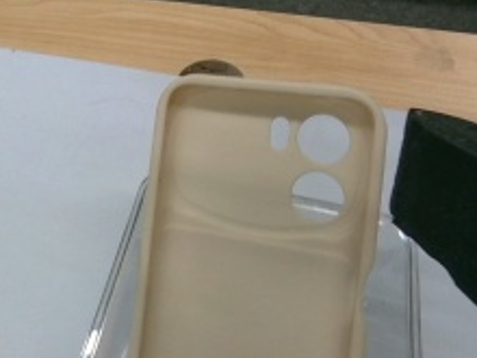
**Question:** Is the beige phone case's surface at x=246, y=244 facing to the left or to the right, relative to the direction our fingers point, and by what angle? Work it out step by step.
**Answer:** Normal (right, down, forward): (-0.02, 0.04, -1.00)
Fingers: (-0.20, -0.46, 0.86)
Result: 15° left

